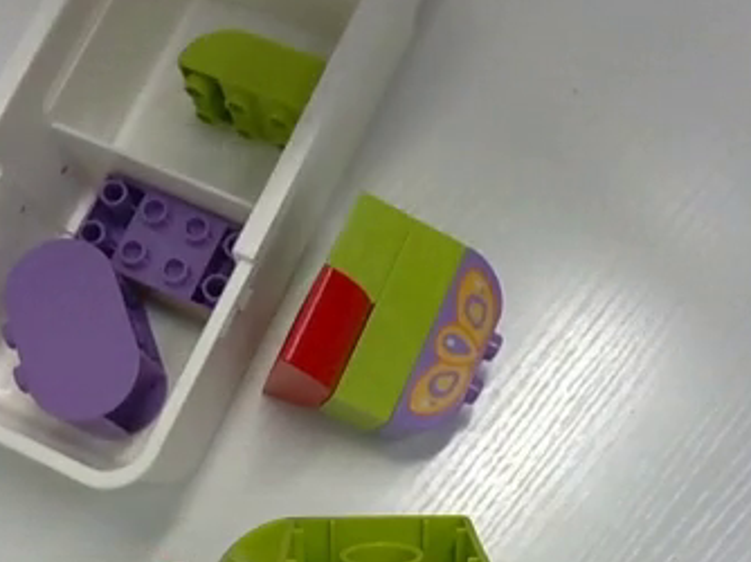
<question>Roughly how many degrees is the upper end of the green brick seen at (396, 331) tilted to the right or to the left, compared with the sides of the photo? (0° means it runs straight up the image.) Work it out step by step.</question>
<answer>Ends: upper (443, 233); lower (352, 425)
Result: Right by 25°.</answer>
